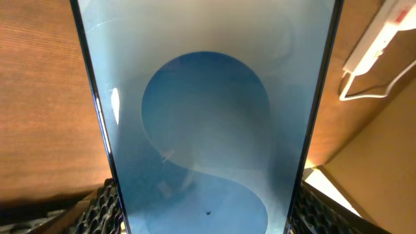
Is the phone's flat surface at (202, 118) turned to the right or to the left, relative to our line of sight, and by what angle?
left by 2°
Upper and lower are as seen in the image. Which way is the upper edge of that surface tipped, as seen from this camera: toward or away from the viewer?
toward
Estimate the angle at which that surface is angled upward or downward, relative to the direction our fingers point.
up by 4°
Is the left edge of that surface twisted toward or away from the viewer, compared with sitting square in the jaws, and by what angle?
0°
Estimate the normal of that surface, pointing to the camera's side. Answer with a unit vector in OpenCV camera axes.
(-0.01, 0.38, -0.93)
